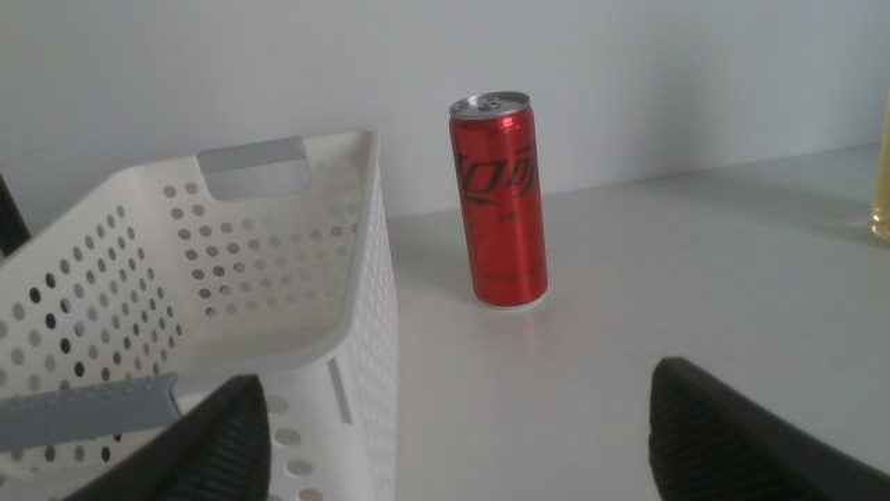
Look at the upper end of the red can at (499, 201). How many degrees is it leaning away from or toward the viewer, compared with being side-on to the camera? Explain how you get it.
Ends: upper (492, 92); lower (507, 307)
Axis, lower to upper (right, down, forward): [-0.11, -0.84, -0.53]
Result: 29° toward.

